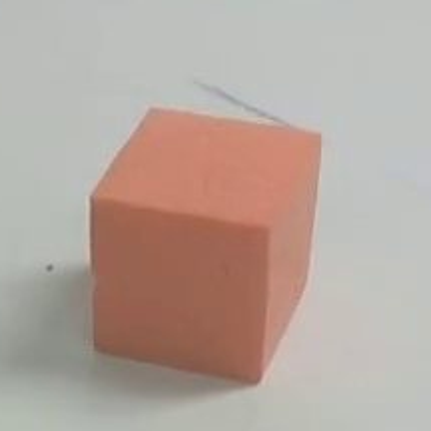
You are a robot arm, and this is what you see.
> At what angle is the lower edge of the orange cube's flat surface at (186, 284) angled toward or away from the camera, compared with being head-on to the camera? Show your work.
Normal (right, down, forward): [-0.30, 0.50, -0.81]
Result: 34° away from the camera
